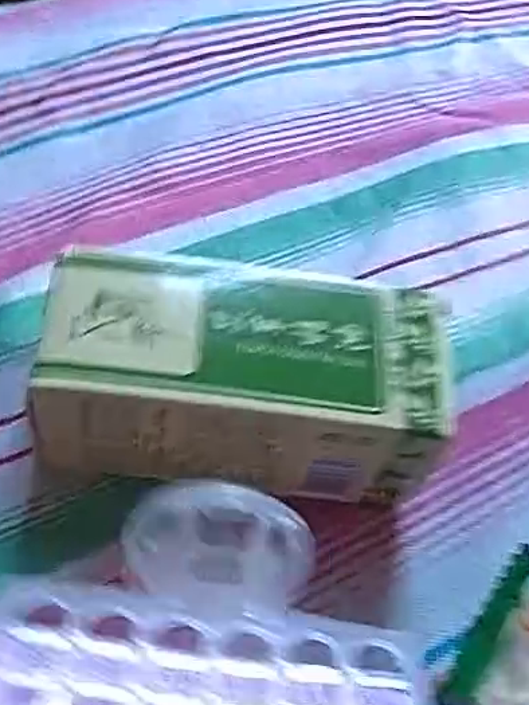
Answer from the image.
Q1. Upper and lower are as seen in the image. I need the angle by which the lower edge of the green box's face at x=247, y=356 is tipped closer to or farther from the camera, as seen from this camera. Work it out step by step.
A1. Normal (right, down, forward): (0.16, -0.55, -0.82)
Result: 33° closer

